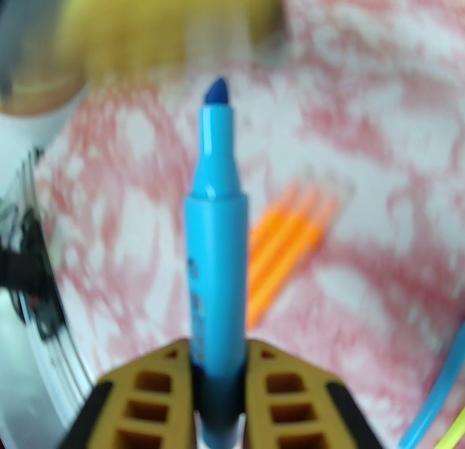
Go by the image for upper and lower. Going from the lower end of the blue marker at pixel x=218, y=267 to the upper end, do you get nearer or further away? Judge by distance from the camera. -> Nearer
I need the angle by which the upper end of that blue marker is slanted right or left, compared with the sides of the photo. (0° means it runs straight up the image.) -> 0°
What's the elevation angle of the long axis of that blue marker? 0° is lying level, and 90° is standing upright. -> 23°
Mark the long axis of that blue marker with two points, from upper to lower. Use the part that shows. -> x=218, y=78 and x=219, y=448
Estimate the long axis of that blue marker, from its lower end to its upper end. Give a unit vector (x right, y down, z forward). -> (0.01, -0.99, -0.17)
